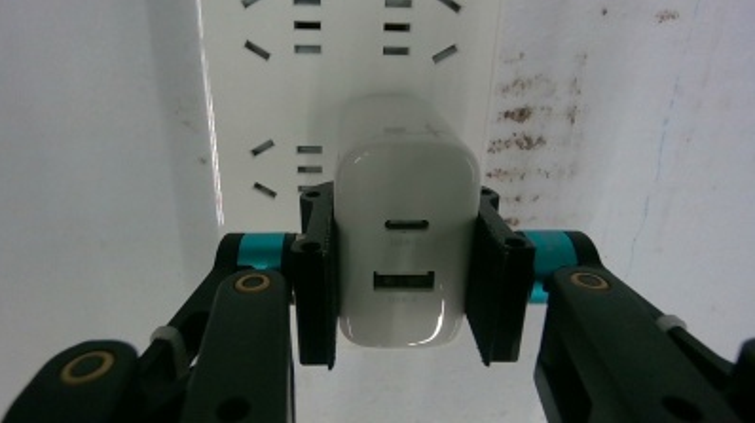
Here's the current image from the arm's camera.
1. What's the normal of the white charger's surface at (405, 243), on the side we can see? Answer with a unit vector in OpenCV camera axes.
x=0.08, y=0.37, z=-0.93
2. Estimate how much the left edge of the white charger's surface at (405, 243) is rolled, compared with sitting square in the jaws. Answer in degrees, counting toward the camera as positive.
1
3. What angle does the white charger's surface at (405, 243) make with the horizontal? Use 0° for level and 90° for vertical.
1 degree
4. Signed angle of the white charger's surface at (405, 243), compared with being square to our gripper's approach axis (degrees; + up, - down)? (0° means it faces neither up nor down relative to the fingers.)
-2
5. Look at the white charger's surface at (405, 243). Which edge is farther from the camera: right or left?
right
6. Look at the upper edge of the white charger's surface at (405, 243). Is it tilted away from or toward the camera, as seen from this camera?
toward
